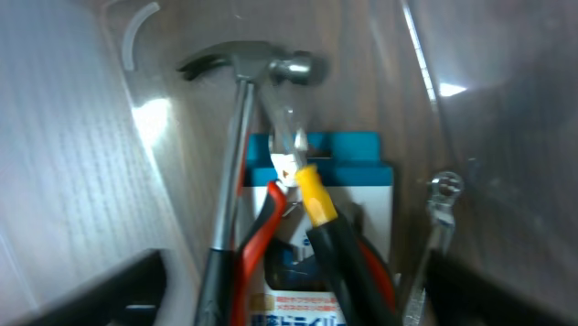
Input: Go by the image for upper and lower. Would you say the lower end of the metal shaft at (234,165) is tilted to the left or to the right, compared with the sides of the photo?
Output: to the left
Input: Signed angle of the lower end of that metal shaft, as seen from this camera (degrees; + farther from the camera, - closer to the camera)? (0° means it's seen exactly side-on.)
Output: -9
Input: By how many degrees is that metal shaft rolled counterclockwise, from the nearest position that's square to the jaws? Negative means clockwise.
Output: -9
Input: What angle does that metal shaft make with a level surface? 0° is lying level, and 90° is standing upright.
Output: 16 degrees
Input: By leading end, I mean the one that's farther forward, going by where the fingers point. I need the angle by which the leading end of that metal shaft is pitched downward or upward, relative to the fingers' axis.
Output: 55 degrees upward
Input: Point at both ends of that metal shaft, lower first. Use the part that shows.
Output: (219,249) and (248,81)
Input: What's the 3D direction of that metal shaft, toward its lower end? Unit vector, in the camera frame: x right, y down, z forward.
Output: [-0.14, 0.98, -0.17]
